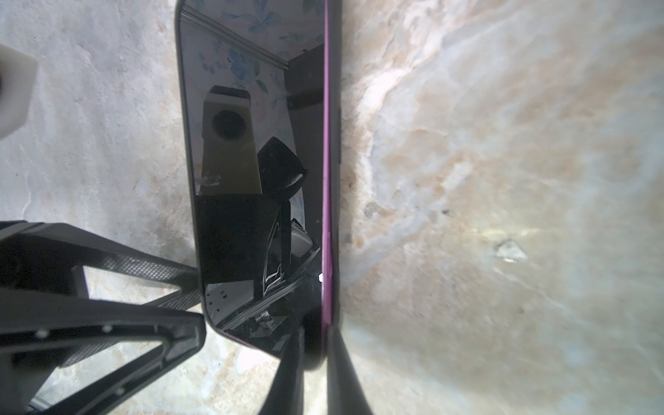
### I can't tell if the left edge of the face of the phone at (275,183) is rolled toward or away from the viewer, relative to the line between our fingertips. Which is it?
Away

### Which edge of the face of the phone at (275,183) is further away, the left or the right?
Left

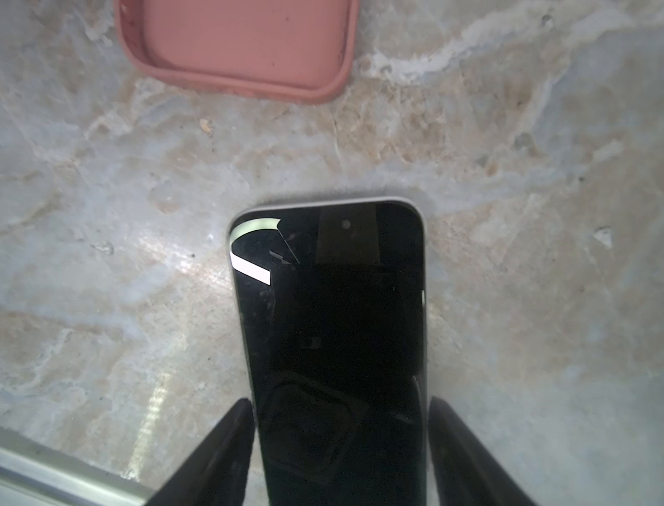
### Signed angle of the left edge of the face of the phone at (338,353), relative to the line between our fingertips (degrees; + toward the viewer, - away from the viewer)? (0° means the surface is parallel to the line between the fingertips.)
-2

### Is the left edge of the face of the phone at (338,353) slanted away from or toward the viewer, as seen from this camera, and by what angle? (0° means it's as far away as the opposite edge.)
2° away

